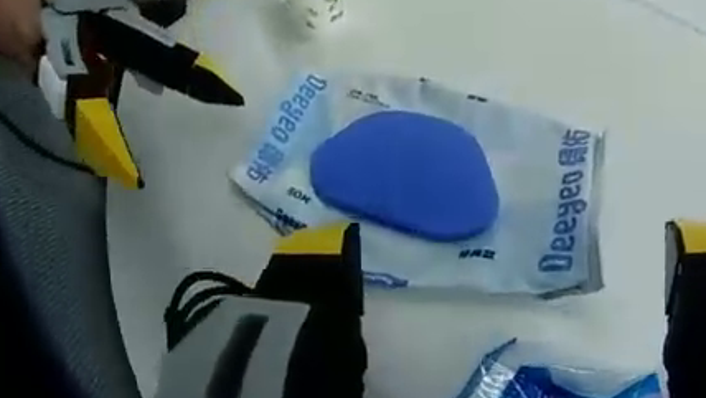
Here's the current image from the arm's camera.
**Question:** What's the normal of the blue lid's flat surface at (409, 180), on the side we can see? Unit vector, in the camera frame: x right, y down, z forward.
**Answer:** (-0.33, -0.46, -0.82)

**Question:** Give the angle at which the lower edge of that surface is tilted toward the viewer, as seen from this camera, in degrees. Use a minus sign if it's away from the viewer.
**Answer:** 31

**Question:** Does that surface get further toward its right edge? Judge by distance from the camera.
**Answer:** No.

